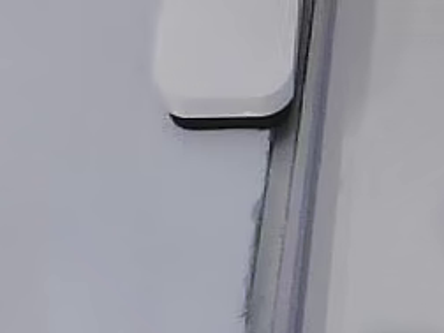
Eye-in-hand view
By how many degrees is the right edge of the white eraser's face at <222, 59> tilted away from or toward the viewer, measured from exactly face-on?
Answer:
toward by 12°
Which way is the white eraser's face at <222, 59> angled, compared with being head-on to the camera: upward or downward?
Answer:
up
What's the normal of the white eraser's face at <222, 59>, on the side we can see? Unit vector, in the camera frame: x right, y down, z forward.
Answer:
(-0.16, -0.57, -0.81)
